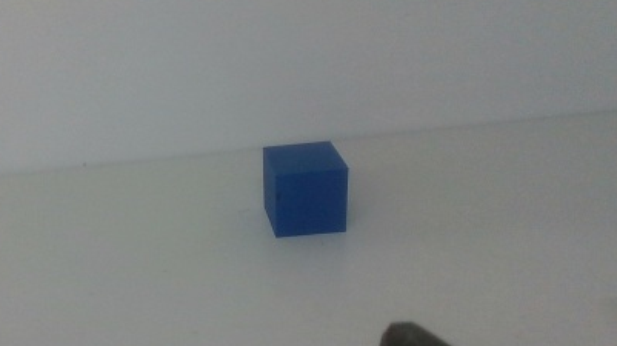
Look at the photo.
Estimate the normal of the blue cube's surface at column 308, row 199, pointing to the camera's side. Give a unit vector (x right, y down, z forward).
[0.19, 0.44, -0.88]
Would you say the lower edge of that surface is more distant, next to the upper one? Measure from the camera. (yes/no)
Yes.
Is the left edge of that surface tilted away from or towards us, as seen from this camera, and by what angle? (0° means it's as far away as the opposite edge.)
12 degrees towards us.
